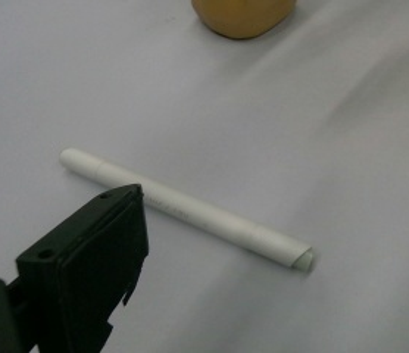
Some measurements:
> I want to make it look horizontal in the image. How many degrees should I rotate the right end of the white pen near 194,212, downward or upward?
turn it up by 24°
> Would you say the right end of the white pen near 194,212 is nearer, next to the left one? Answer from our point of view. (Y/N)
Y
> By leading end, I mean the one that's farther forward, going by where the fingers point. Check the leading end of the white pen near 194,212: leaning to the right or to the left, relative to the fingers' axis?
left
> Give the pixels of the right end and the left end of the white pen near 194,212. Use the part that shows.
315,264 and 61,153
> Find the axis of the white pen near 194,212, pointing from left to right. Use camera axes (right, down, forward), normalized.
x=0.85, y=0.35, z=-0.40
